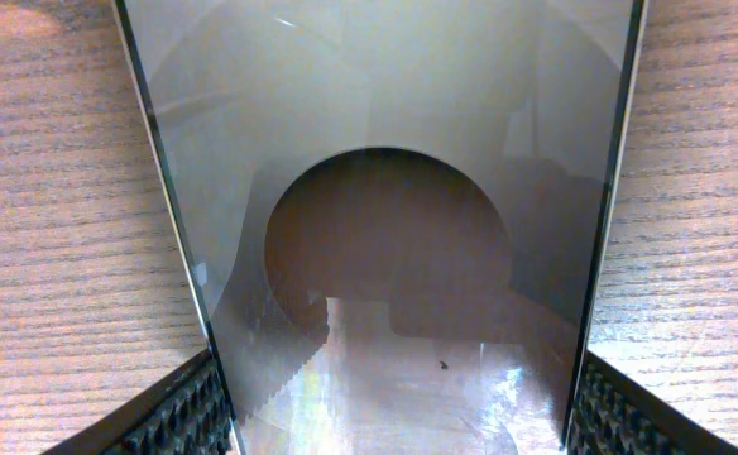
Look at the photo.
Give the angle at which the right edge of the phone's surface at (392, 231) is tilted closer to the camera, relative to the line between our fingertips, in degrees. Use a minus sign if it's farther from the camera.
1
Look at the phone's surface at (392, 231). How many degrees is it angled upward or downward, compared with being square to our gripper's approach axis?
Up by 4 degrees
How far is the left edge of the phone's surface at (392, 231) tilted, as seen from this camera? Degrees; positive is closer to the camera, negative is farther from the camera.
-3
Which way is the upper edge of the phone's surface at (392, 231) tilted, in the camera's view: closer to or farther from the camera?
Closer
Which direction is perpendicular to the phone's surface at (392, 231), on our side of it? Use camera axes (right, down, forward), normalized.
(-0.11, 0.37, -0.92)
